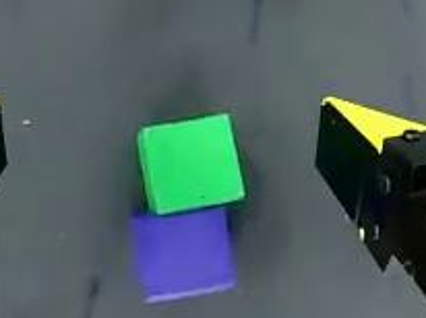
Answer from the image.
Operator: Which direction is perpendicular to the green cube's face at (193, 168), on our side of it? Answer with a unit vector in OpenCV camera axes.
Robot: [0.21, -0.05, -0.98]
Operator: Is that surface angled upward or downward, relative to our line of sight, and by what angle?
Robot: Upward by 1 degree
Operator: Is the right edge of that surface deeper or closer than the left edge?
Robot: Deeper
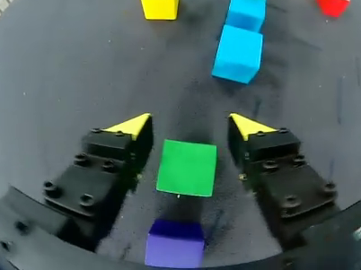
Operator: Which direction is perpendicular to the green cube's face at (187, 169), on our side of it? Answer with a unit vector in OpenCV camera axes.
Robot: [-0.02, -0.20, -0.98]
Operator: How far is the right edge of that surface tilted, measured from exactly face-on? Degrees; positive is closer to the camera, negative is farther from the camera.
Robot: 0
